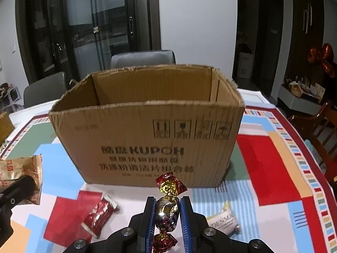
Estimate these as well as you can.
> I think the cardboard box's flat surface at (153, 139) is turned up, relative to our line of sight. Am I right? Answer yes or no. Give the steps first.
Normal (right, down, forward): (-0.05, 0.60, -0.80)
Result: no
